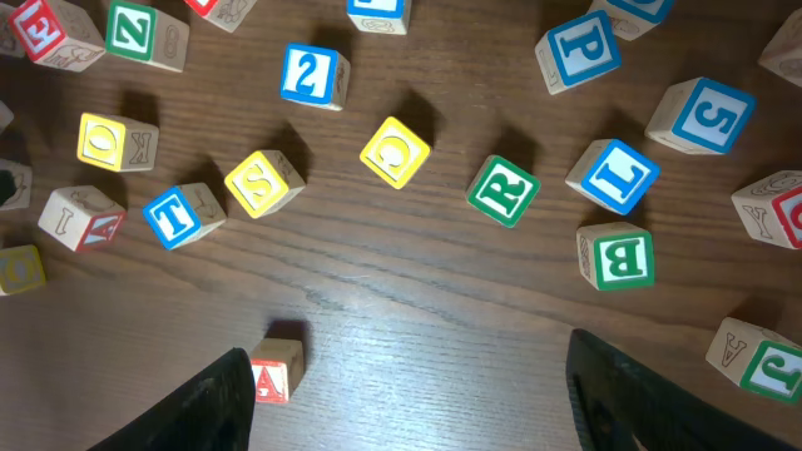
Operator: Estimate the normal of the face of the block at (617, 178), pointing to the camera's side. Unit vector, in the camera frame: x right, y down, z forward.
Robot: x=-0.12, y=0.17, z=-0.98
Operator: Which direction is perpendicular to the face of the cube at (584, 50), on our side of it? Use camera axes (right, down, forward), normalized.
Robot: x=-0.13, y=0.18, z=-0.98
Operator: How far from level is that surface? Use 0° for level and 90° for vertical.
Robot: 1°
